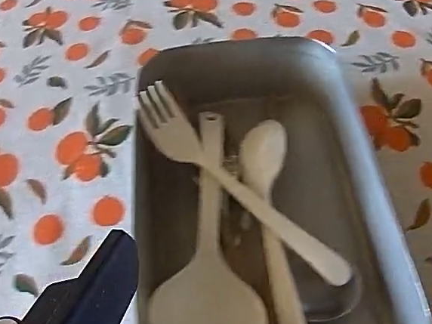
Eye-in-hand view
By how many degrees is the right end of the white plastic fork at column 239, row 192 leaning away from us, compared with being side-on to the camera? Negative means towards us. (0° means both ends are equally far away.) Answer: -16
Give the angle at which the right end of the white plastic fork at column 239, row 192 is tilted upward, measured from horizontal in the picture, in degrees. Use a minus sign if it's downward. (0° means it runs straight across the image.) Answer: -39
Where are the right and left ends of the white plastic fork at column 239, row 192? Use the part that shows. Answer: column 350, row 279 and column 132, row 100
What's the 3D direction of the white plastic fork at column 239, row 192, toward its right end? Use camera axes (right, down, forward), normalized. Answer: [0.73, 0.60, -0.32]
